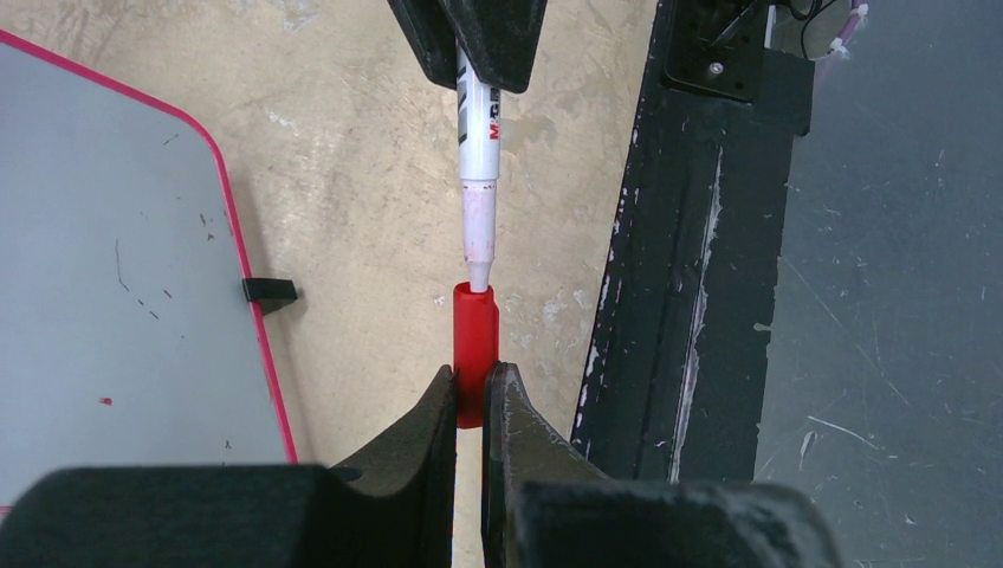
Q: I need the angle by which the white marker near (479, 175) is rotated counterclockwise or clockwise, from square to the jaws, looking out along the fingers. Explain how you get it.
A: Ends: upper (476, 47); lower (481, 291)
Axis, lower to upper (right, down, forward): x=0.00, y=-0.93, z=-0.37
Fingers: x=0.01, y=-0.74, z=0.67
Result: 0 deg
